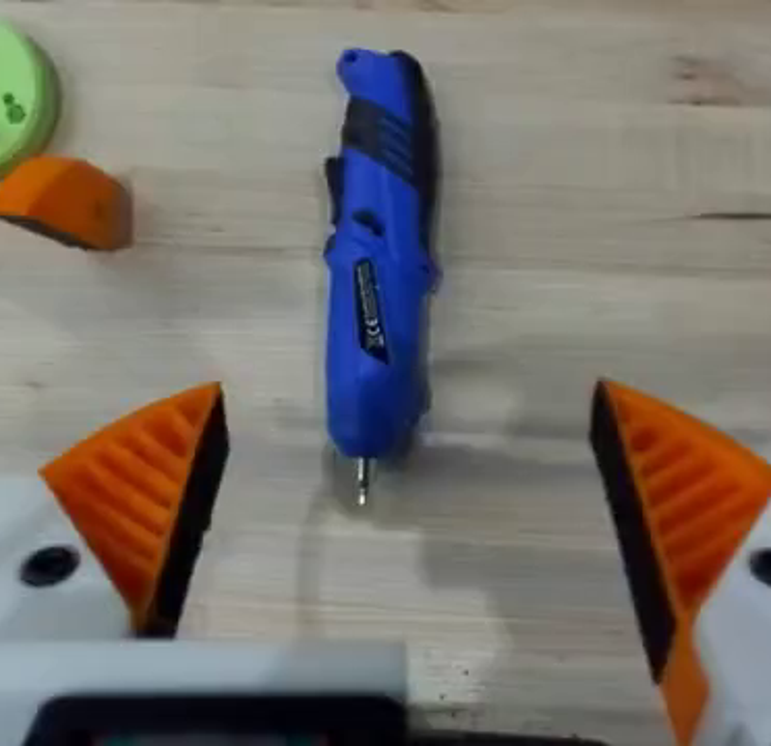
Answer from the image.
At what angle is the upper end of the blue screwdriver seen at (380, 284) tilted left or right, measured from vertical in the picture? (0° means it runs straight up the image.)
Right by 3 degrees
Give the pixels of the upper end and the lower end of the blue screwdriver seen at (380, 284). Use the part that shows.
(392, 51) and (368, 502)
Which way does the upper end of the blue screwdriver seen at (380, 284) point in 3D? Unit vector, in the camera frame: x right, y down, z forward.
x=0.05, y=-1.00, z=0.05
